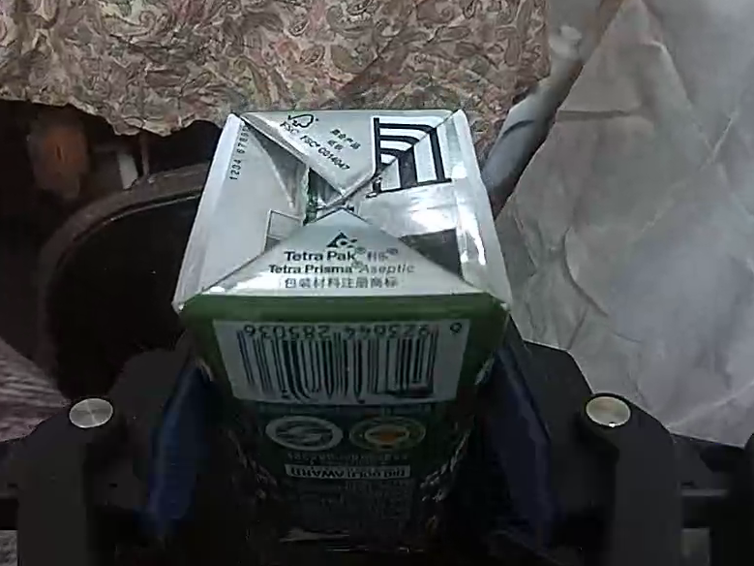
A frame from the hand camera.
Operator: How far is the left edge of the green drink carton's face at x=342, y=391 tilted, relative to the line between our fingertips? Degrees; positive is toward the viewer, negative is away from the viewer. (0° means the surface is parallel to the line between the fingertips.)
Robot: -1
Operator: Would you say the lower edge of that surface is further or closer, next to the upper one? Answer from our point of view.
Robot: Further
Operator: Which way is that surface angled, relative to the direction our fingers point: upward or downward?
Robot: Down
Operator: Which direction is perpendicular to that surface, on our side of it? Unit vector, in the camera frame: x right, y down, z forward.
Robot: (0.02, 0.69, -0.73)
